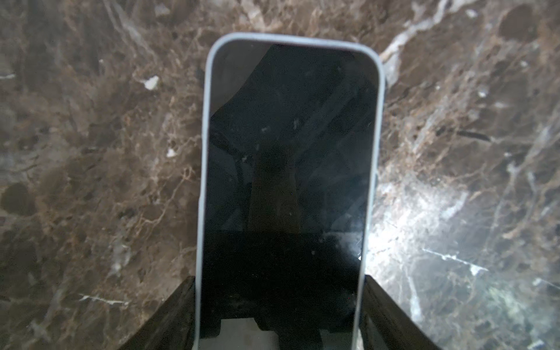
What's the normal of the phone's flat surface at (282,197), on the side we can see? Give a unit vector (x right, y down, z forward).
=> (0.04, 0.04, -1.00)
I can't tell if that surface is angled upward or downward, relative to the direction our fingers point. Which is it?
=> upward
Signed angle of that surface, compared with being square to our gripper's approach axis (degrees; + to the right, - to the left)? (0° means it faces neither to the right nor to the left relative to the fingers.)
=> 1
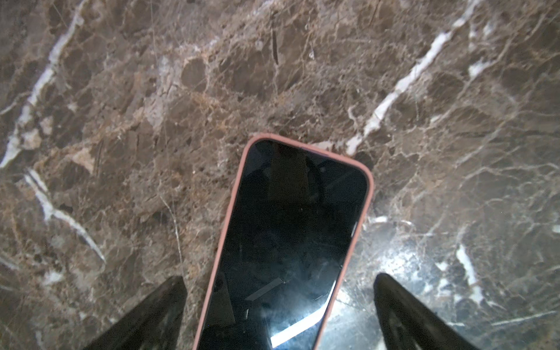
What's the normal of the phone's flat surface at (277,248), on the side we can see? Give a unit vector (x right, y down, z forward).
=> (-0.03, 0.19, -0.98)
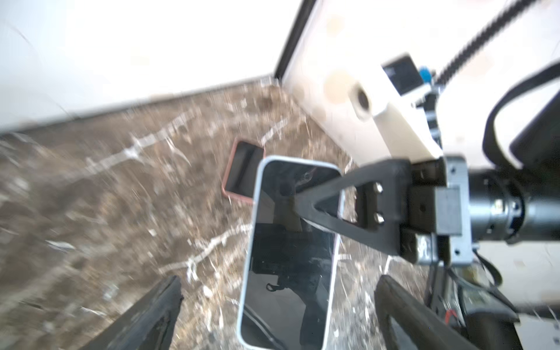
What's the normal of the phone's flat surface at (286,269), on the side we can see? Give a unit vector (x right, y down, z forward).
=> (-0.02, -0.07, -1.00)
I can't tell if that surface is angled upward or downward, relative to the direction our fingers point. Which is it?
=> upward
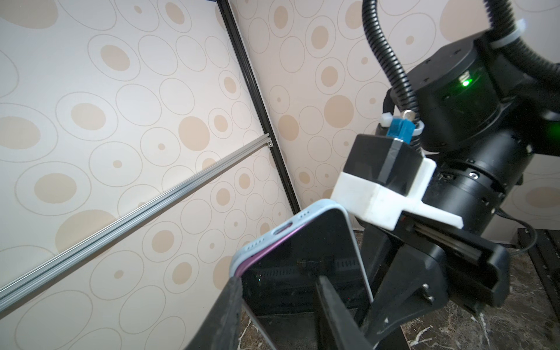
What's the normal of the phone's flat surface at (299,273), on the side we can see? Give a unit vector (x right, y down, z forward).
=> (0.37, 0.24, -0.90)
